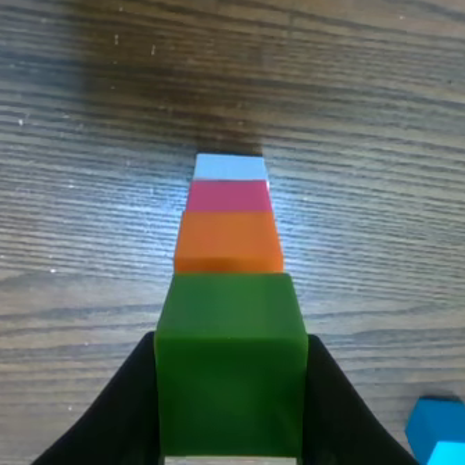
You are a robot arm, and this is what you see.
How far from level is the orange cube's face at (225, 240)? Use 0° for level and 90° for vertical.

87°

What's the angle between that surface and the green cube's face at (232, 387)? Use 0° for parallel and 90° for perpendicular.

69°

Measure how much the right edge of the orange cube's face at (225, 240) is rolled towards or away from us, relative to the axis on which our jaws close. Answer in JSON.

{"direction": "none", "degrees": 0}

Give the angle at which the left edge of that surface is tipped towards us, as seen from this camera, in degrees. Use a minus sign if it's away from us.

1

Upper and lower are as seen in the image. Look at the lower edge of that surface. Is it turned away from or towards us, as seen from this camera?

Towards

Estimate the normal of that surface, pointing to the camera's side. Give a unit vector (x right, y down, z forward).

x=0.02, y=-0.87, z=-0.50

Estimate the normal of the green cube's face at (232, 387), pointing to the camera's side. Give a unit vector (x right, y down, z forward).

x=0.00, y=0.16, z=-0.99

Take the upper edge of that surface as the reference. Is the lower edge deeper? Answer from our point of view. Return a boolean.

True

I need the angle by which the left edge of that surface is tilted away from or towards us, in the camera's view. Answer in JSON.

{"direction": "none", "degrees": 0}

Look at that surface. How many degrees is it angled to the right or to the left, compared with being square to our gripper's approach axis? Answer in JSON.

{"direction": "none", "degrees": 0}

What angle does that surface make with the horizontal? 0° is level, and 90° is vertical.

17°

